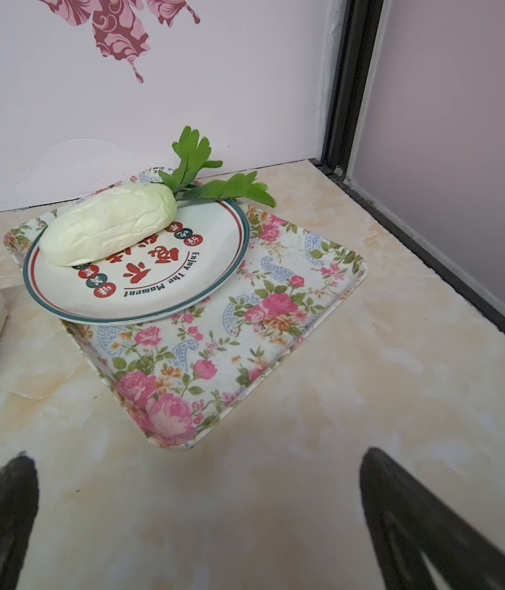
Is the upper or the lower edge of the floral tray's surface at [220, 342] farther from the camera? The upper edge
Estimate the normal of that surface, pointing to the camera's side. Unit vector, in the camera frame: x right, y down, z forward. x=0.04, y=-0.72, z=-0.69
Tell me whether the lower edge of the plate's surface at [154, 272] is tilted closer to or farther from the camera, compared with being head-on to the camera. Closer to the camera
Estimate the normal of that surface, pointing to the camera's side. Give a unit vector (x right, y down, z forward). x=0.01, y=-0.74, z=-0.67
